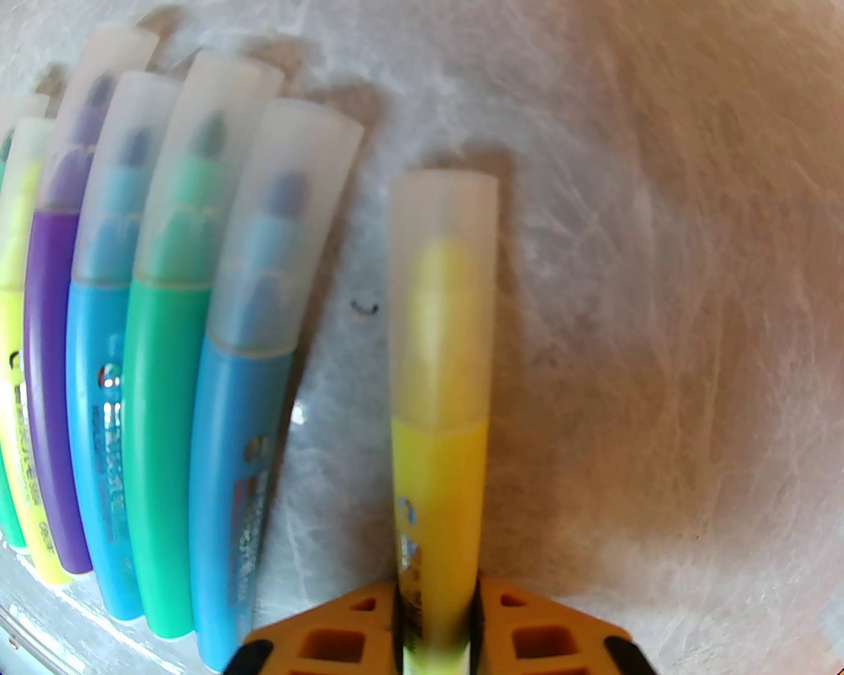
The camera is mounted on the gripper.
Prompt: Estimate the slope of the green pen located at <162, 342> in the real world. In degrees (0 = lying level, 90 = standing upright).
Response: 4°

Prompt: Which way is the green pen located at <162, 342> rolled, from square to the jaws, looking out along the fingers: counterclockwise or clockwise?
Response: CW

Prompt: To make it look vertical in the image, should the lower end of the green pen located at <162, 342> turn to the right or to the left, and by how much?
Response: turn it 6° right

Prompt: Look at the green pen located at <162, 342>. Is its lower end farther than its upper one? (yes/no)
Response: yes

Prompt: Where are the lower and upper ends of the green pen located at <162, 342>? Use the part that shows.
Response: <174, 638> and <237, 56>

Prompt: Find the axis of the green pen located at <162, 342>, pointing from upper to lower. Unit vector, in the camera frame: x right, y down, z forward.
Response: (-0.28, 0.94, 0.19)

